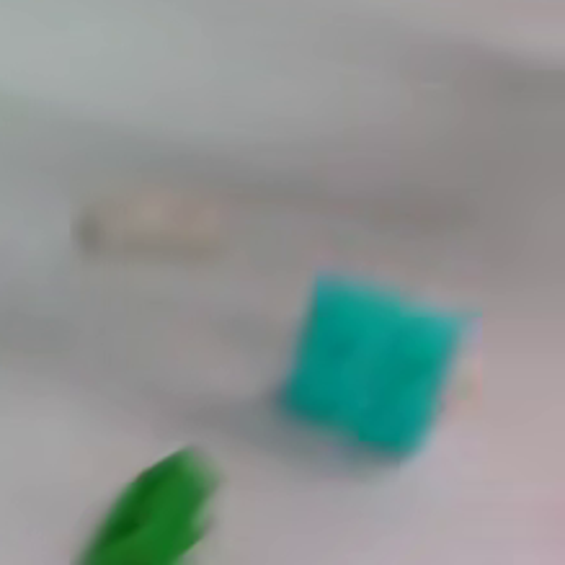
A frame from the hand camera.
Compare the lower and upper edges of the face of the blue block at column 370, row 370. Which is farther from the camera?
lower
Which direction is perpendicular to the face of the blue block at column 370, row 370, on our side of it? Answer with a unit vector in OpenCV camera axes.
[-0.20, 0.39, -0.90]
